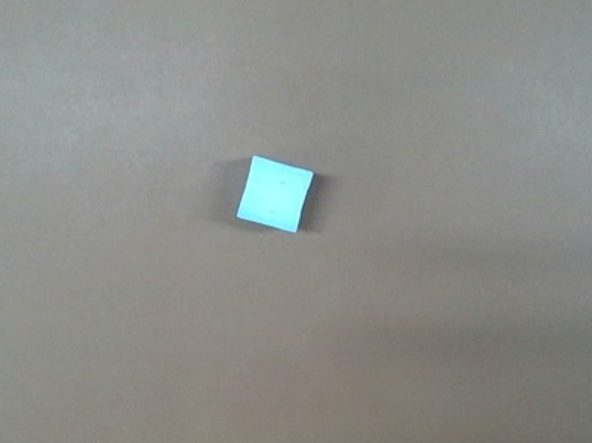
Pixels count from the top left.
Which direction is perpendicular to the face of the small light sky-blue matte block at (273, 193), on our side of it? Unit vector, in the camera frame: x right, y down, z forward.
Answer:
[0.00, 0.05, -1.00]
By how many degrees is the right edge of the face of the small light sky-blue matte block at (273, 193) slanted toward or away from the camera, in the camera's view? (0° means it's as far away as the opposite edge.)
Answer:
toward by 2 degrees
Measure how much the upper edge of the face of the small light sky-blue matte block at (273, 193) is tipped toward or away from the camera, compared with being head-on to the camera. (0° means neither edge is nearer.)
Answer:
0 degrees
